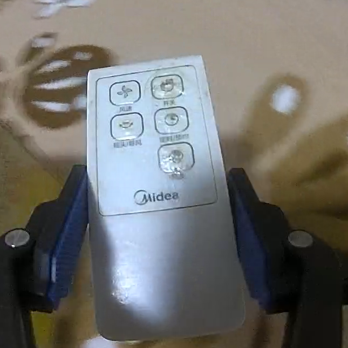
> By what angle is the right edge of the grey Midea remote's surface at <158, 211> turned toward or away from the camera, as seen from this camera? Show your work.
Normal (right, down, forward): x=-0.07, y=-0.24, z=-0.97
Result: 7 degrees toward
